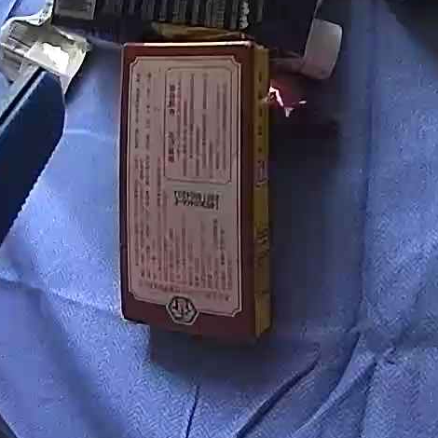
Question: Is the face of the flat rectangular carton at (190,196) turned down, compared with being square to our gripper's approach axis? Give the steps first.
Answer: Normal (right, down, forward): [-0.41, 0.16, -0.90]
Fingers: [0.12, -0.72, 0.69]
Result: no

